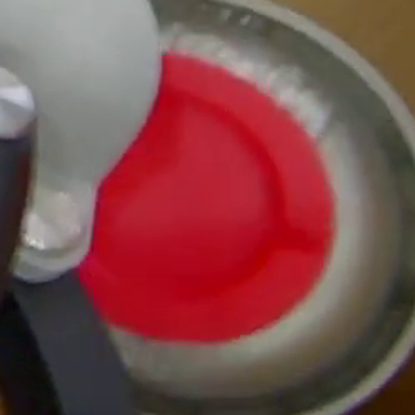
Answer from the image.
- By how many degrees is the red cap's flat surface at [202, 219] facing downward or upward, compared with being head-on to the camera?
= 8 degrees down.
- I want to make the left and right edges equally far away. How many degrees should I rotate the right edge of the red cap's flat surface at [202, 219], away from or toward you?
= Turn it 1 degree toward me.
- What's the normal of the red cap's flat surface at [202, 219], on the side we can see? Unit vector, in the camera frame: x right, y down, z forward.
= [0.02, 0.14, -0.99]
